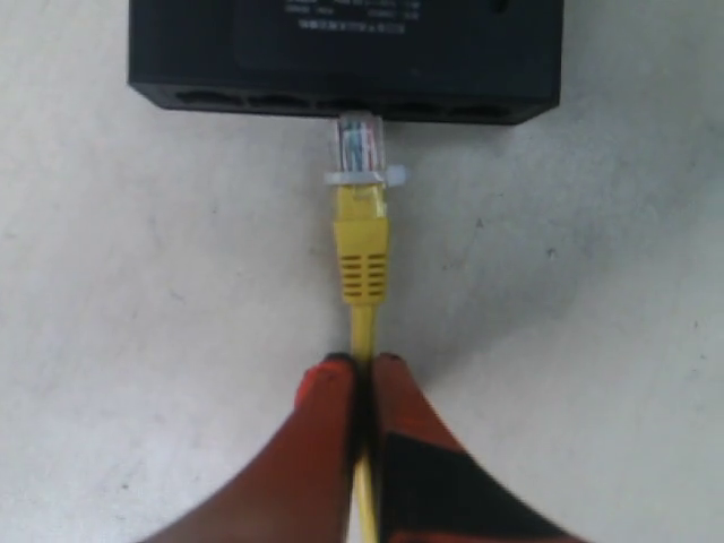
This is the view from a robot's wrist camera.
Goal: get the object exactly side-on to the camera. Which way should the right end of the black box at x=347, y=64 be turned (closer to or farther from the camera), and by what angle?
Turn it closer to the camera by 3 degrees

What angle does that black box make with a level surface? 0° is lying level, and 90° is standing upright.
0 degrees

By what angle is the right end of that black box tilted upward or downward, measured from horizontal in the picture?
Down by 1 degree

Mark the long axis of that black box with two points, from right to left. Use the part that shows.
x=563, y=68 and x=126, y=58

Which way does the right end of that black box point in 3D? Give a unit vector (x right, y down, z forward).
x=1.00, y=0.00, z=0.07

